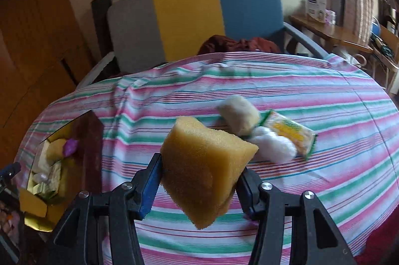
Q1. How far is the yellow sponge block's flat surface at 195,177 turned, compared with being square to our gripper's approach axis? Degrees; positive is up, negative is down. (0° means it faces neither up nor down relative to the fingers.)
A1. 21

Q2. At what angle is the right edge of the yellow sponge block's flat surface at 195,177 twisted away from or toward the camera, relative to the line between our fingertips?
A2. 31° toward

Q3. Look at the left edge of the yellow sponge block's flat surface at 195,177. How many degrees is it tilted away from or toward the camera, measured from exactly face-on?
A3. 32° away

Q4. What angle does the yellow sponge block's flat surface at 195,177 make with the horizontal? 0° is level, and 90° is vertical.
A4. 41°

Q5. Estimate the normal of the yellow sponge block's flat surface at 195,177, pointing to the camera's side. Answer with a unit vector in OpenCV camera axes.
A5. x=-0.49, y=0.01, z=-0.87

